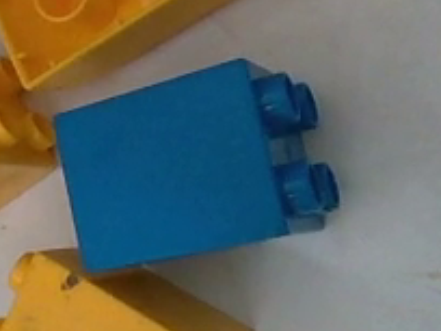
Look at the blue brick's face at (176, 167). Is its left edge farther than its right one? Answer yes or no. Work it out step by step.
Normal (right, down, forward): x=-0.27, y=-0.03, z=-0.96
Result: Yes.

